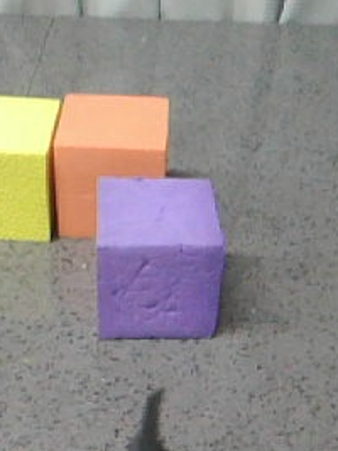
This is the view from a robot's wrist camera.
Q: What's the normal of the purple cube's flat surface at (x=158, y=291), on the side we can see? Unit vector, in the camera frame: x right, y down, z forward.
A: (0.07, 0.59, -0.80)
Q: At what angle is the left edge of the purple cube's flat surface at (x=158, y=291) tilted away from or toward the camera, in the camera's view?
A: Toward by 5 degrees.
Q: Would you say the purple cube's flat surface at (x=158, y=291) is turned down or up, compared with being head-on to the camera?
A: Down.
